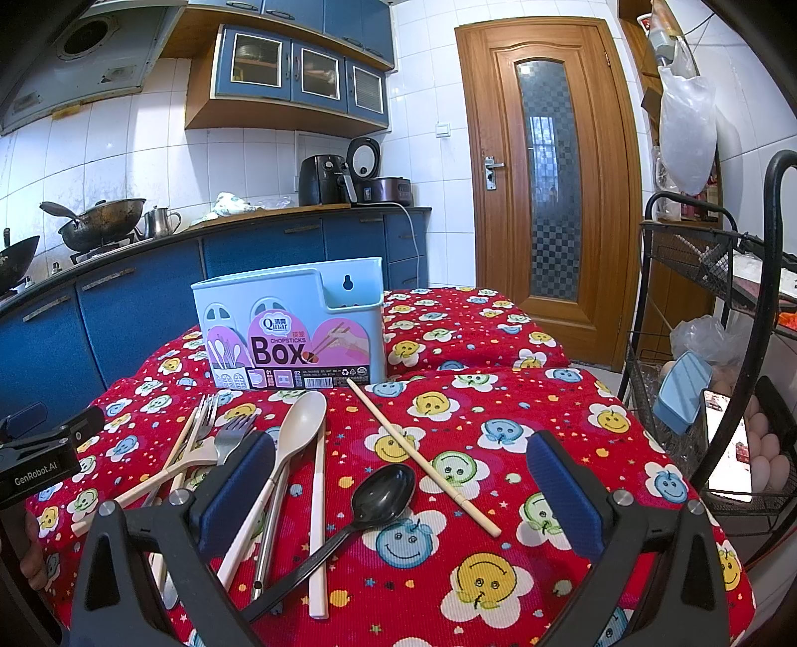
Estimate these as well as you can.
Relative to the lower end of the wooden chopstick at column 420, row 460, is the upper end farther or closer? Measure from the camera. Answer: Farther
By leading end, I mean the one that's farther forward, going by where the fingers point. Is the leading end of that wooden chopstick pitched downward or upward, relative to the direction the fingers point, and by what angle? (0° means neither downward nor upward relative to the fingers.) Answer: 5° upward
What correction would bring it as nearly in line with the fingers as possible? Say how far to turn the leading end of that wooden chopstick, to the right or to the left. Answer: Turn it 29° to the right
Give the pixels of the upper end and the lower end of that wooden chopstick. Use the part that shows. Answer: column 346, row 379 and column 497, row 536
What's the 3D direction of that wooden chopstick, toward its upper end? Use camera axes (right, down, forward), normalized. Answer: [-0.48, -0.23, 0.85]
